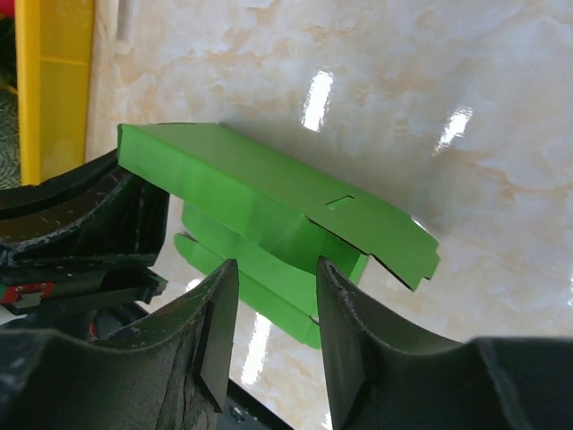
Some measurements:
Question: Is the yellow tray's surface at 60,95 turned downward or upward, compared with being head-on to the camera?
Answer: Down.

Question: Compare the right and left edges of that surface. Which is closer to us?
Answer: Left.

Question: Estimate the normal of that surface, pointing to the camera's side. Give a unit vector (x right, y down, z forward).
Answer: x=0.89, y=0.43, z=-0.15

